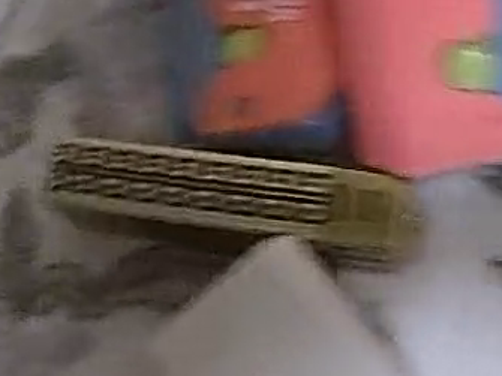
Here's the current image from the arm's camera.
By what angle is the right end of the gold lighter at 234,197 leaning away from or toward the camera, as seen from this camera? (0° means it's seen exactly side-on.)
20 degrees toward
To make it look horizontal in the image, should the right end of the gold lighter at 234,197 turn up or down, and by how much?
turn it 8 degrees up
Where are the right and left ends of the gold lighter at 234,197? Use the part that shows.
421,223 and 49,168
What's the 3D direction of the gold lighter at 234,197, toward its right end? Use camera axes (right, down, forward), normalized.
x=0.94, y=0.13, z=-0.30
